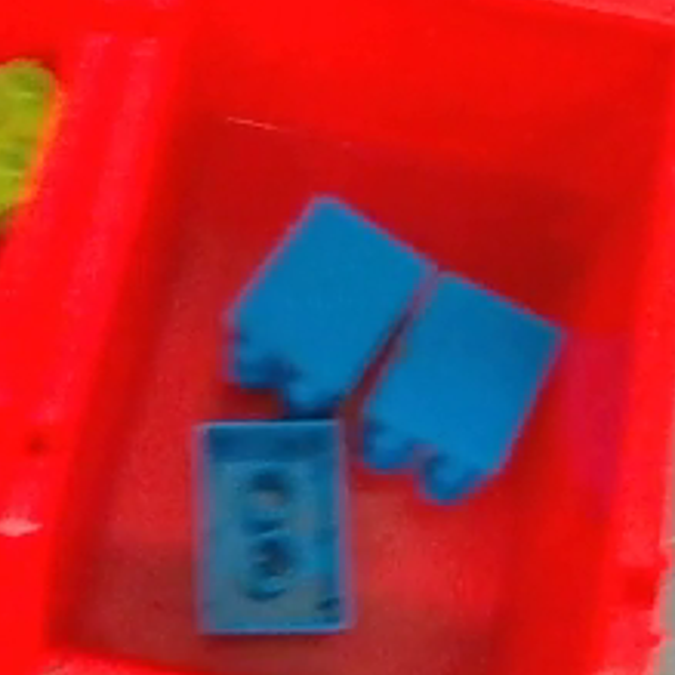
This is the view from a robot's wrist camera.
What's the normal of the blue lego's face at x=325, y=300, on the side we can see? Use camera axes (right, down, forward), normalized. x=0.13, y=-0.30, z=-0.95
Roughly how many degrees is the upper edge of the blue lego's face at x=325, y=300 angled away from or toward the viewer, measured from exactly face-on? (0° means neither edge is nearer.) 19° away.
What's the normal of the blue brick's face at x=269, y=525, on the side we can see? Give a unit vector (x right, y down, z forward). x=0.03, y=-0.26, z=-0.97
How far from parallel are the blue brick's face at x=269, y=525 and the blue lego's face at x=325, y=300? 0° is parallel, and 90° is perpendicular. 6°.
